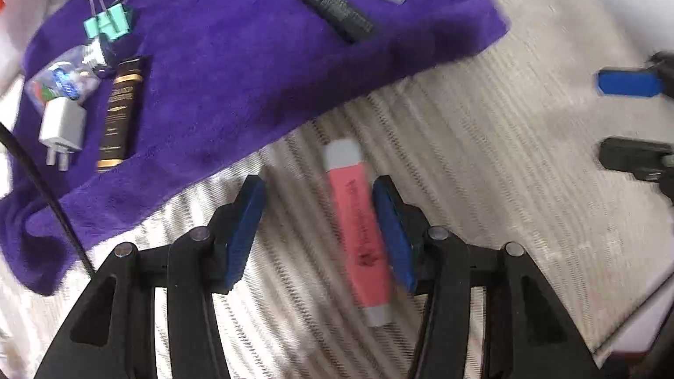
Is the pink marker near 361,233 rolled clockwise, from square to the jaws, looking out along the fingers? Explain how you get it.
Ends: upper 340,138; lower 380,326
Axis, lower to upper (right, down, forward): x=-0.20, y=-0.97, z=0.15
Fingers: x=-0.07, y=-0.52, z=0.85
Result: No
